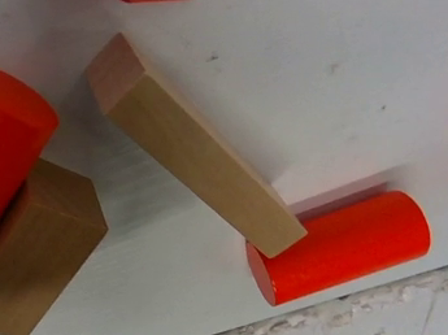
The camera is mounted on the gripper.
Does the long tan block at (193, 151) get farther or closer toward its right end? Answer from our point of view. Farther
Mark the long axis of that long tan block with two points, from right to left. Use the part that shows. (291, 247) and (95, 56)
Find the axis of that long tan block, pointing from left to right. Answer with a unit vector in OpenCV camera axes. [0.53, 0.55, 0.65]
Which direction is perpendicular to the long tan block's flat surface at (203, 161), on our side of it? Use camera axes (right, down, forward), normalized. [0.39, 0.54, -0.74]
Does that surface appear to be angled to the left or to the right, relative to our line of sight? Right
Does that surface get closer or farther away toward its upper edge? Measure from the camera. Closer
